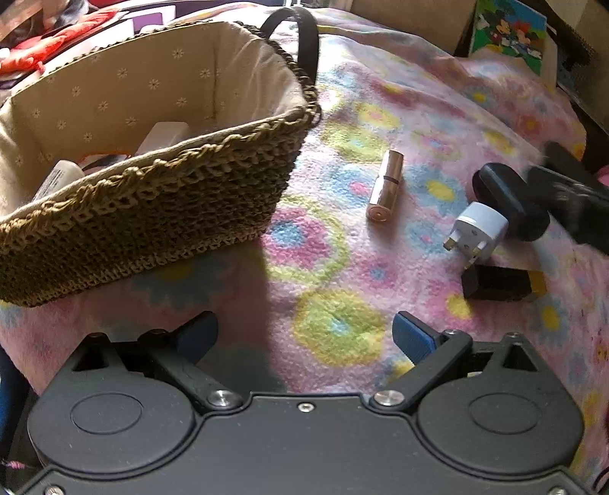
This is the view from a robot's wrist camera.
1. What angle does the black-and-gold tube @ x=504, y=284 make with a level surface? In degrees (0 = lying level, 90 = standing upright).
2 degrees.
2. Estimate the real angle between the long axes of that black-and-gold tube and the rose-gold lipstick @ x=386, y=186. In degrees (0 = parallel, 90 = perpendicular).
76 degrees.
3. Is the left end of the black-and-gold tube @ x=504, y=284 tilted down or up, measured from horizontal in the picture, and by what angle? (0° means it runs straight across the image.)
Up by 6 degrees.
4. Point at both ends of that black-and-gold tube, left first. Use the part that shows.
x=461, y=280 and x=547, y=288
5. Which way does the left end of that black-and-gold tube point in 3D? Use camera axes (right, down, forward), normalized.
(-0.99, -0.13, -0.01)
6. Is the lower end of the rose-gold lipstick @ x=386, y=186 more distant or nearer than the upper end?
Nearer.
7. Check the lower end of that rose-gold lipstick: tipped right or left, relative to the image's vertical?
Left.
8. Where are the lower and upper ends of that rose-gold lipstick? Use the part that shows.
x=377, y=222 and x=395, y=150
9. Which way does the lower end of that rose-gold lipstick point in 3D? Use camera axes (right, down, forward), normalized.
(-0.35, 0.83, -0.44)
